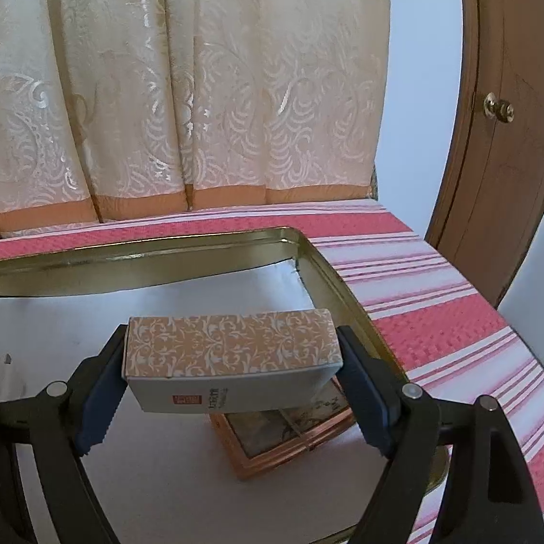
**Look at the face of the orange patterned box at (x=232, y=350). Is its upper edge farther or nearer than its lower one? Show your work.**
Normal (right, down, forward): (0.16, -0.64, -0.75)
Result: Farther

